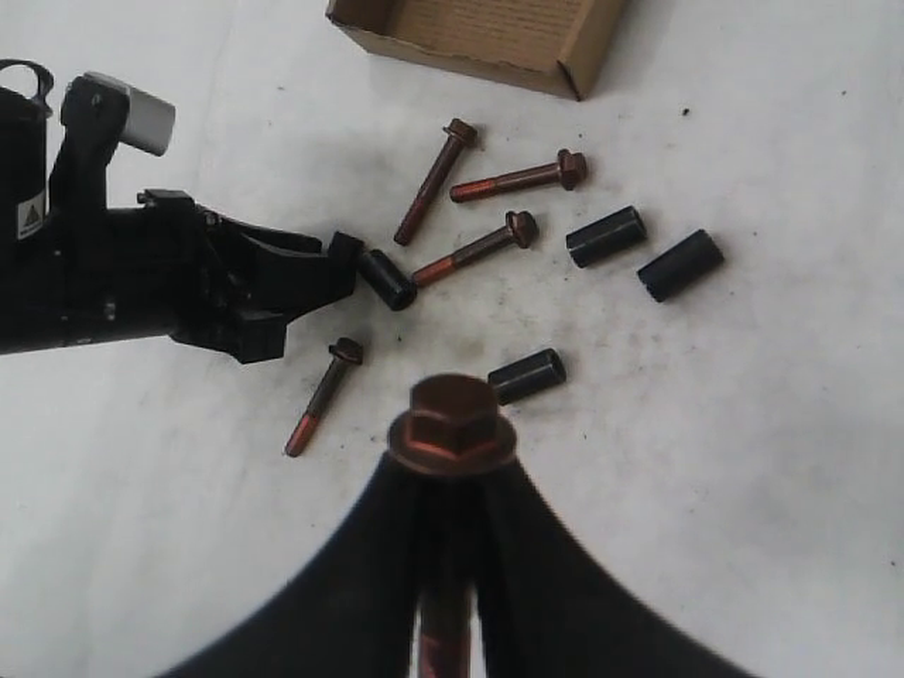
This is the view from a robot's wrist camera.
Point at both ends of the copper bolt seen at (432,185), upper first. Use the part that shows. (466,124) and (400,244)
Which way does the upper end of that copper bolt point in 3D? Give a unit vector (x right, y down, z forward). [0.49, -0.84, -0.24]
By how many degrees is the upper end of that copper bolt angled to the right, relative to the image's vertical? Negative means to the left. 29
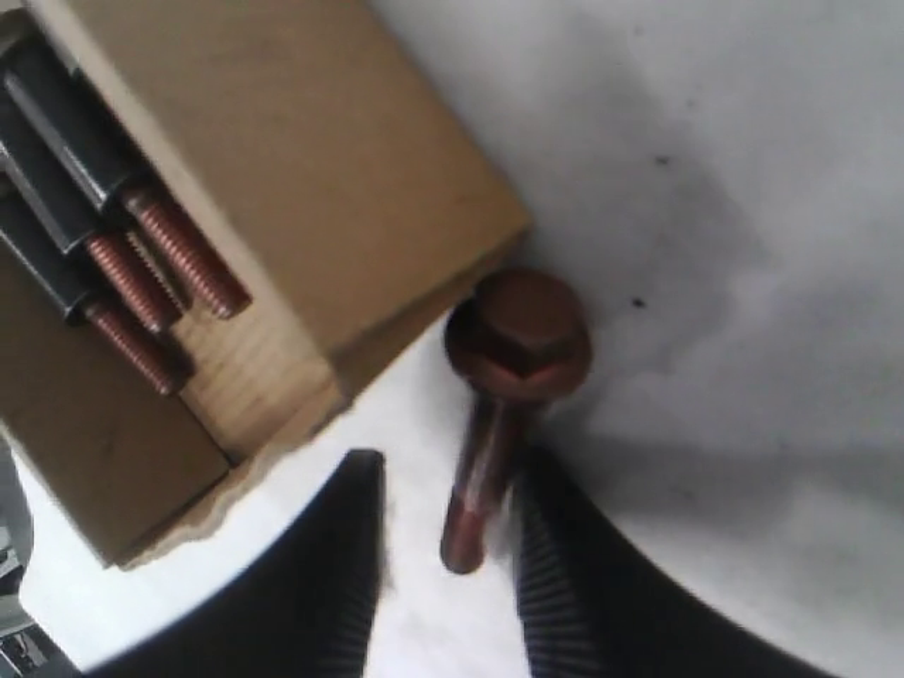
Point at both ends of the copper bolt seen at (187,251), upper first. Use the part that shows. (134,185) and (237,313)
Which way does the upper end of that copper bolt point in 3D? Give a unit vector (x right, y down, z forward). [-0.63, -0.78, -0.03]
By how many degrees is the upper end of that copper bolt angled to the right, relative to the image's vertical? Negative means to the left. -39
